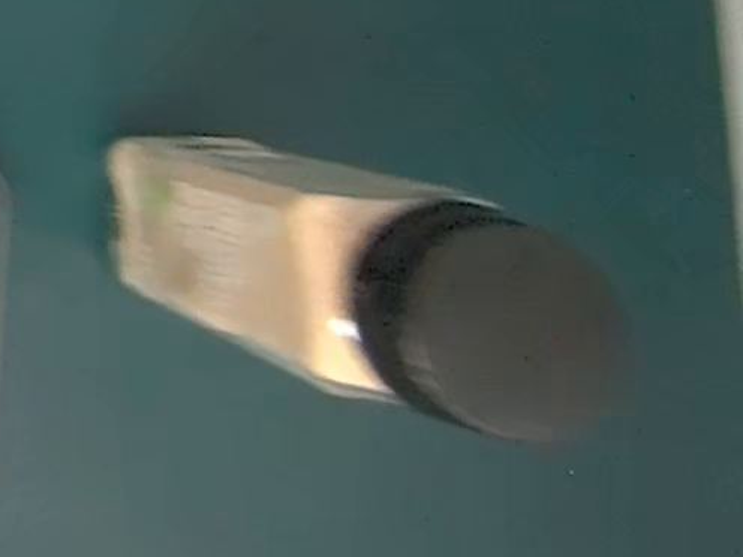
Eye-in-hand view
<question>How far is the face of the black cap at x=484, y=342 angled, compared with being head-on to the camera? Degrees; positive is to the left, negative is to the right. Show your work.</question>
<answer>Normal (right, down, forward): [0.47, 0.22, -0.85]
Result: -32</answer>
